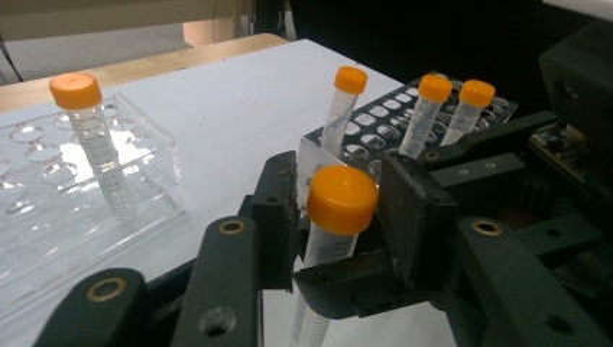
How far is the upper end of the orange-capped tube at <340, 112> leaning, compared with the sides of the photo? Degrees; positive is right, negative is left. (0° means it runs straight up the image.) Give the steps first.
Ends: upper <355, 67>; lower <326, 154>
Result: 19

